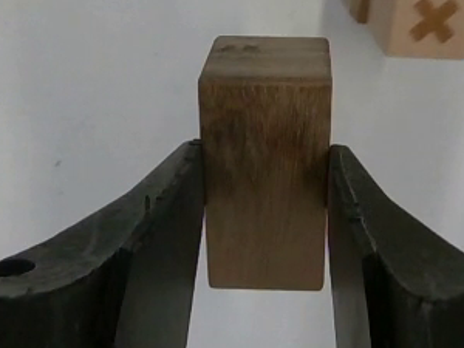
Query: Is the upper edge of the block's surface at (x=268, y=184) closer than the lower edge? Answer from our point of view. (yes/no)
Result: yes
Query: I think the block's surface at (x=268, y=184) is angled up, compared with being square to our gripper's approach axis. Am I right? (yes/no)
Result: yes
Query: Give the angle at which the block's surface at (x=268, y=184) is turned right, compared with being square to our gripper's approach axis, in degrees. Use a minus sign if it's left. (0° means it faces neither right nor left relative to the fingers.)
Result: 3
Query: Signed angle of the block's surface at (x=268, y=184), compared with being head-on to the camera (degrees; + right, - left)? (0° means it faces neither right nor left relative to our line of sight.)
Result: 0
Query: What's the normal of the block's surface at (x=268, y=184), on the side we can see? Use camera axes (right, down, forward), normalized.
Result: (-0.05, 0.54, -0.84)
